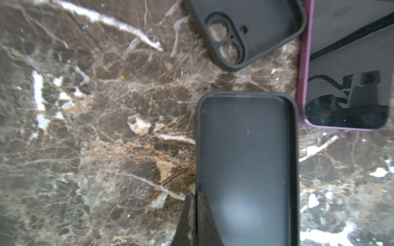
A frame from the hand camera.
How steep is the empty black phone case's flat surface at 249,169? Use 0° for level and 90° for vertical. 2°
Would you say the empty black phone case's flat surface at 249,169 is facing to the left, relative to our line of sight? No
